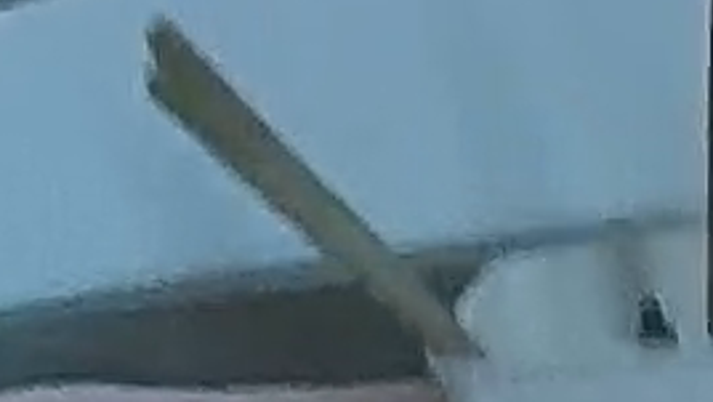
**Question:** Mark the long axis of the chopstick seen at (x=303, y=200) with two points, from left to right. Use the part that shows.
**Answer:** (x=137, y=42) and (x=472, y=358)

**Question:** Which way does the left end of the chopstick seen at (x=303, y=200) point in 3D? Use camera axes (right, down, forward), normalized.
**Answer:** (-0.68, -0.64, -0.36)

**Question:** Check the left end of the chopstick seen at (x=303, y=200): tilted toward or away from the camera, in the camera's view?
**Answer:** Toward

